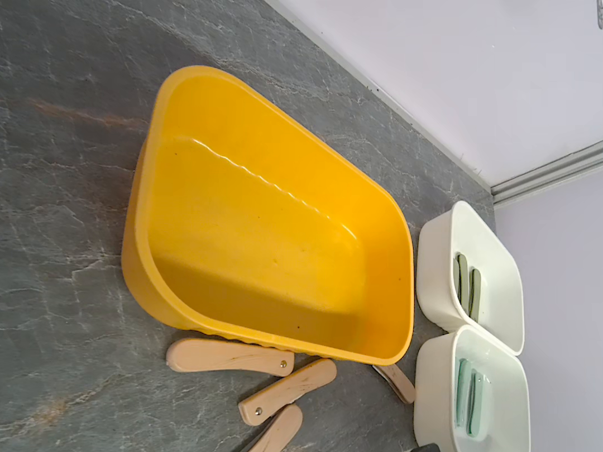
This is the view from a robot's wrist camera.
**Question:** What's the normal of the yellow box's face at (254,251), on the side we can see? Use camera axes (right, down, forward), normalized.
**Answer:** (0.62, -0.31, -0.72)

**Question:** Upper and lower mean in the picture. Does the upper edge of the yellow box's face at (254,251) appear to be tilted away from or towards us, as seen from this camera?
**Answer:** Away

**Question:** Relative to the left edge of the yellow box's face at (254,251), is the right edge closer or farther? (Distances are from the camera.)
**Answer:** Farther

